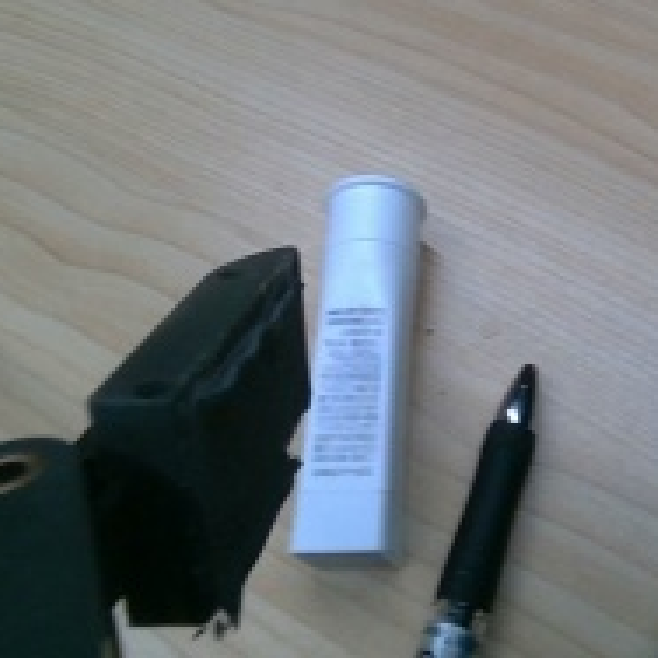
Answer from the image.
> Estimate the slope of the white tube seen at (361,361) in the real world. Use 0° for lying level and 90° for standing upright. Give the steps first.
Ends: upper (377,176); lower (343,562)
Axis, lower to upper (right, down, forward): (0.09, -0.90, 0.42)
Up: (-0.24, -0.46, -0.85)
Result: 2°.
